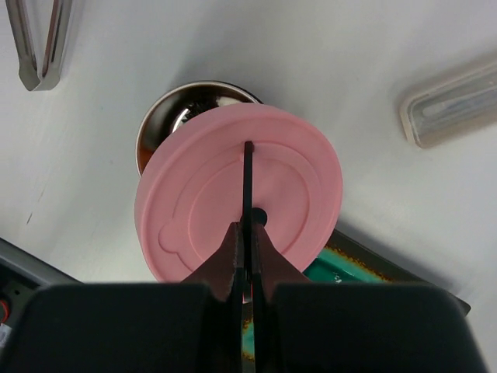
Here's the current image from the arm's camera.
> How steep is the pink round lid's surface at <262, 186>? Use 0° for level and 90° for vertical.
20°
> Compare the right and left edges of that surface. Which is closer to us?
left
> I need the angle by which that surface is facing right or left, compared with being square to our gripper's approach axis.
right by 16°
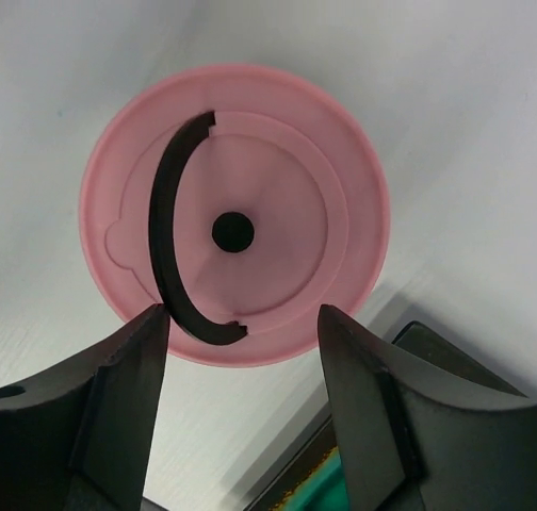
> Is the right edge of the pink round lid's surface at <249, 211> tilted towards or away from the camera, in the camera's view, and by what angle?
towards by 2°
